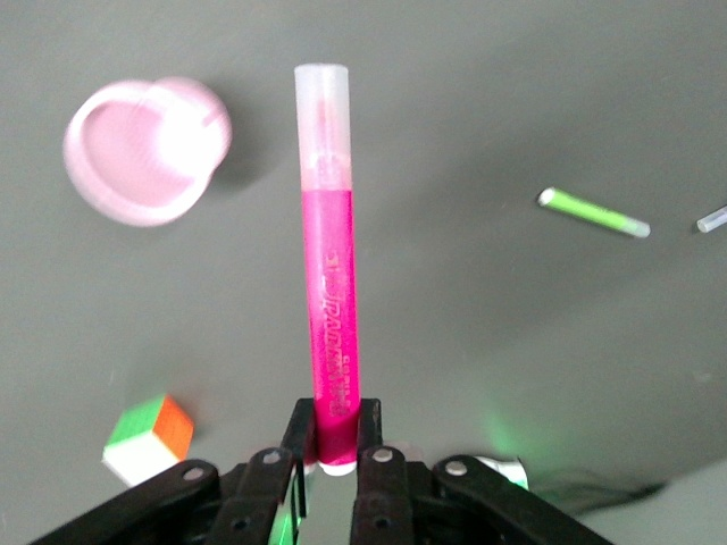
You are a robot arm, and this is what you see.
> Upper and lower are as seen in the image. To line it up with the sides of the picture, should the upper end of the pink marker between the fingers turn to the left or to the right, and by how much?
turn it right by 3°
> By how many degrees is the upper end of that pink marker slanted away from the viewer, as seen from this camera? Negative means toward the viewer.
-12
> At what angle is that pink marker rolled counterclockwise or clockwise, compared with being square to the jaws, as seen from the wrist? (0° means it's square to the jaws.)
CCW by 1°
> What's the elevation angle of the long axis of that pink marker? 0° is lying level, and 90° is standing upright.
17°
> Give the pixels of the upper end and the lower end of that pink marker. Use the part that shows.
<320, 65> and <340, 474>
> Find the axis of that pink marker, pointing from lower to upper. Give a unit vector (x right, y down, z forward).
x=-0.03, y=-0.98, z=-0.17
